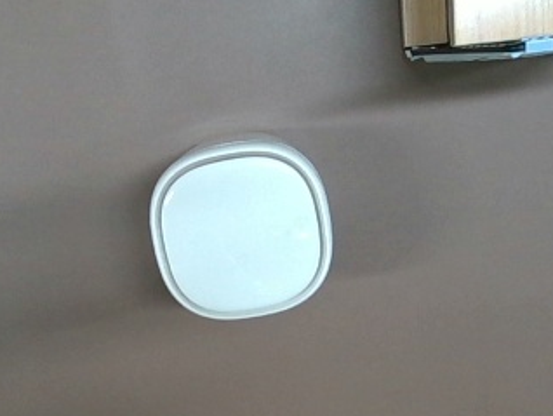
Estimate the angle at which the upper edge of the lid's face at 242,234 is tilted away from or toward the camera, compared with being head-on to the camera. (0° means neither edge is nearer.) Toward the camera by 15 degrees.
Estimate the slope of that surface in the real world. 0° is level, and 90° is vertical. 3 degrees.
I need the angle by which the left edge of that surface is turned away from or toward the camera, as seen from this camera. Toward the camera by 2 degrees.
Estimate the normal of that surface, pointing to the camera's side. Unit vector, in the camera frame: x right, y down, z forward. (0.07, 0.22, -0.97)
